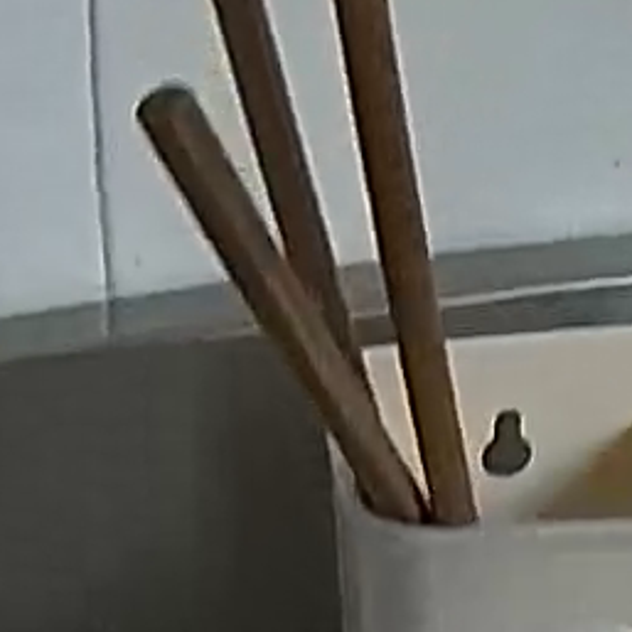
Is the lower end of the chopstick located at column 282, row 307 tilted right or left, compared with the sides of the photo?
Right
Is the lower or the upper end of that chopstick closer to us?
Upper
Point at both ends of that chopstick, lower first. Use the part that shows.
column 414, row 524 and column 155, row 89
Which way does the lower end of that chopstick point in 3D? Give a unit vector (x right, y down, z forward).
[0.38, 0.65, 0.66]
